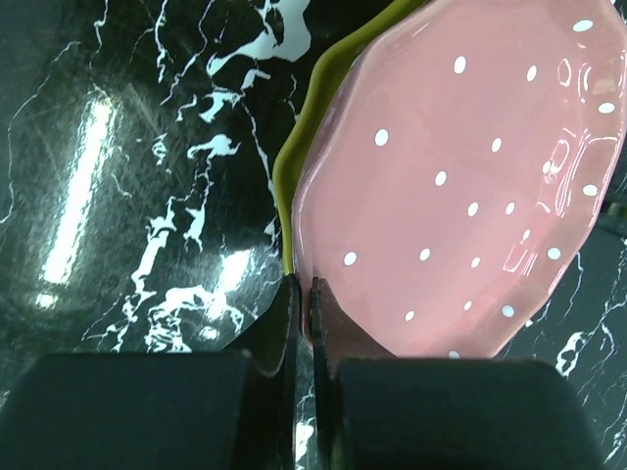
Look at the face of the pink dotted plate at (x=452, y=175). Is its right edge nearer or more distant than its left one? More distant.
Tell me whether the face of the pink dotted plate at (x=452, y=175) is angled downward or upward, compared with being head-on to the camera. Downward.
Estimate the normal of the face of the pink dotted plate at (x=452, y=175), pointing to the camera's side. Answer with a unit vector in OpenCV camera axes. [0.40, 0.35, -0.85]
